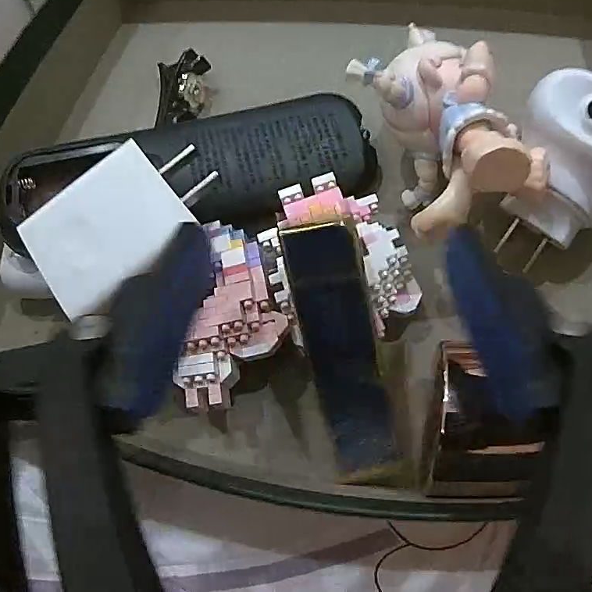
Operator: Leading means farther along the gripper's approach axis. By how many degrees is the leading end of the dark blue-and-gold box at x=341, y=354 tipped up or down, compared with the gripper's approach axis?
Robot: Up by 55°
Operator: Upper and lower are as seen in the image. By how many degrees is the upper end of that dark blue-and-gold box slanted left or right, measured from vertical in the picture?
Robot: Left by 13°
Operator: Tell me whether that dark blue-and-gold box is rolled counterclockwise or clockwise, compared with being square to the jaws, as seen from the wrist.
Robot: Counterclockwise
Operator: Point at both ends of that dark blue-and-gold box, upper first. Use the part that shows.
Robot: x=312, y=224 and x=372, y=480
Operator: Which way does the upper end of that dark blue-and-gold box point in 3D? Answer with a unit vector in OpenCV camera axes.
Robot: (-0.20, -0.98, -0.02)
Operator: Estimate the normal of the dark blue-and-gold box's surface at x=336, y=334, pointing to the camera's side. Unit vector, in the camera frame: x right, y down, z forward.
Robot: (-0.09, 0.05, -0.99)
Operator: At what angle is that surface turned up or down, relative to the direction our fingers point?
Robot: Up by 34°
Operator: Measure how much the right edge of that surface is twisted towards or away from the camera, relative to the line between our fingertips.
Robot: Towards the camera by 2°
